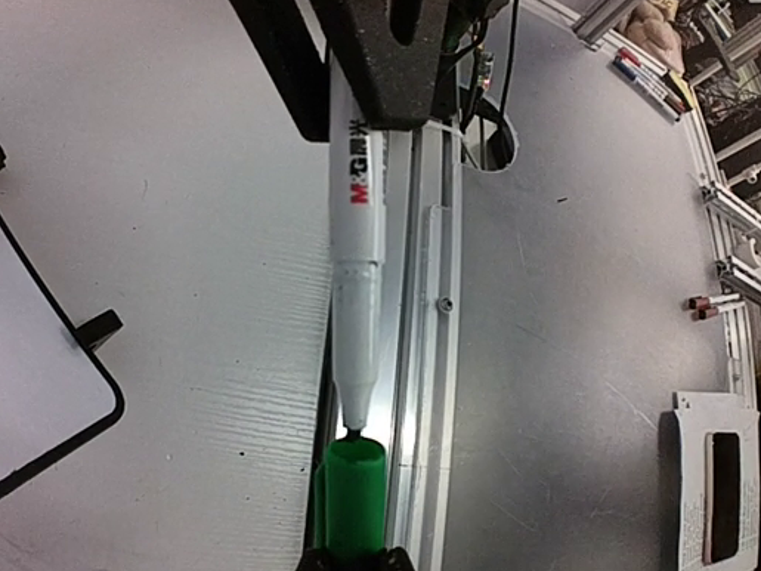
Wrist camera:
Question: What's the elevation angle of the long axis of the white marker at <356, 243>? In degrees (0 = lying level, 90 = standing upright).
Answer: 18°

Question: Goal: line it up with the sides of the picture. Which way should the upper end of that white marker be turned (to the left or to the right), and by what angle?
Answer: turn it right by 1°

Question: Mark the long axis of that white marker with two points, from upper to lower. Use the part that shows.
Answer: <351, 56> and <360, 429>

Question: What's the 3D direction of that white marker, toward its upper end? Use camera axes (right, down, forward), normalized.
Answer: (-0.02, -1.00, -0.02)

